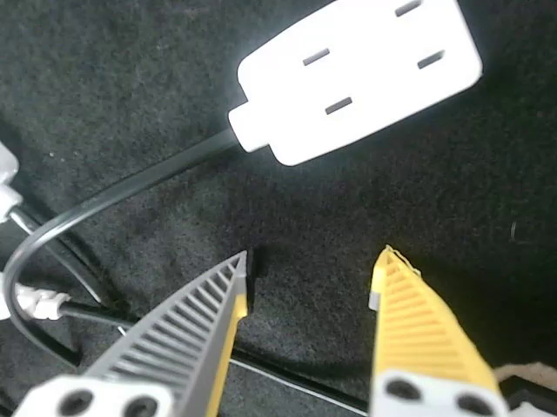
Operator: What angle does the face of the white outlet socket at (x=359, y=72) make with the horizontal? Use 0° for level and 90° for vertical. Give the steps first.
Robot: Normal (right, down, forward): [-0.12, 0.26, -0.96]
Up: [-0.15, 0.27, -0.95]
Result: 1°
